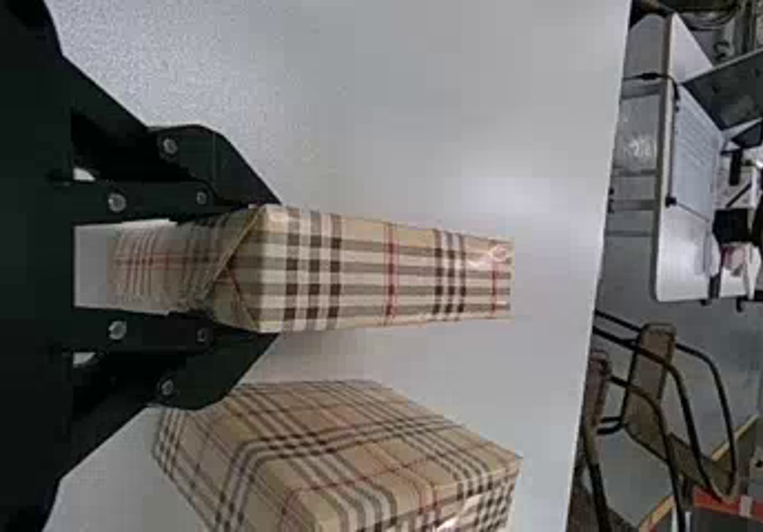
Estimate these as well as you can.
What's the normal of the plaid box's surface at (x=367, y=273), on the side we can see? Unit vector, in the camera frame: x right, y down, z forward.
x=0.65, y=0.09, z=-0.76
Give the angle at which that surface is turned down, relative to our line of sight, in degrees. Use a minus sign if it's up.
8
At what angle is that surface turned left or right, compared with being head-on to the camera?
39 degrees right.
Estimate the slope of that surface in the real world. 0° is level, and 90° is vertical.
3 degrees.
